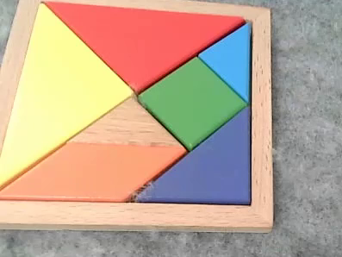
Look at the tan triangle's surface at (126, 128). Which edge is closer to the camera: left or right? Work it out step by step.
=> Normal (right, down, forward): (-0.12, -0.49, -0.86)
Result: Right.
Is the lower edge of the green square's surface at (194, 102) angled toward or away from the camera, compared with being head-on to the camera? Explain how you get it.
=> Normal (right, down, forward): (-0.13, -0.49, -0.86)
Result: Toward.
